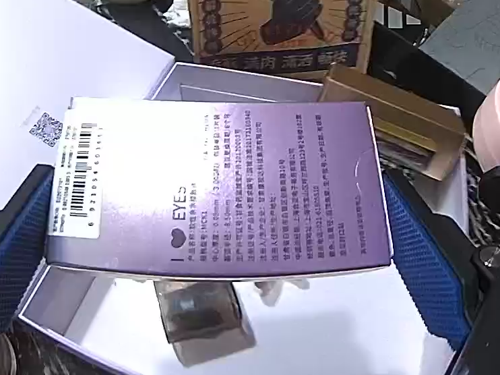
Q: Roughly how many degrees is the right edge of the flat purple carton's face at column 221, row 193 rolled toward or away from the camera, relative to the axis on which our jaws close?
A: 0 degrees
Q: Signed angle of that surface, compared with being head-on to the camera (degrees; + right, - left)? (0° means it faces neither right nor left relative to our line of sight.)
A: 2
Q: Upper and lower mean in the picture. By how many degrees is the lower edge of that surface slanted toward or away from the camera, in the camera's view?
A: toward by 16 degrees
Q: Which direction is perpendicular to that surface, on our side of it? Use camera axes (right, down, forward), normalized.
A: (0.09, -0.29, -0.95)
